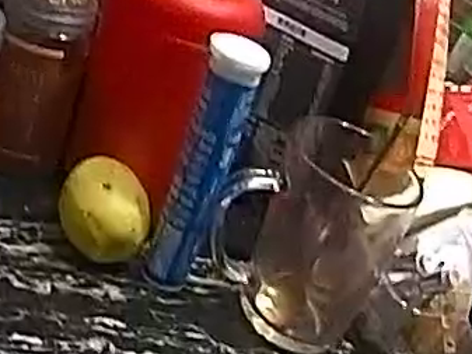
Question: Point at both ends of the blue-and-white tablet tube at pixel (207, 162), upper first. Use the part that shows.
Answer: (243, 35) and (163, 287)

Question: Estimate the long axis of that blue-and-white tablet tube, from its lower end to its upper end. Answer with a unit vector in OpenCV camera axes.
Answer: (0.32, -0.84, -0.43)

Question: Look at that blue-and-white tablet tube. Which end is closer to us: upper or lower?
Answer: The upper end.

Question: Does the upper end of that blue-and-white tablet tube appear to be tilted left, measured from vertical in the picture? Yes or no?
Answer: No.

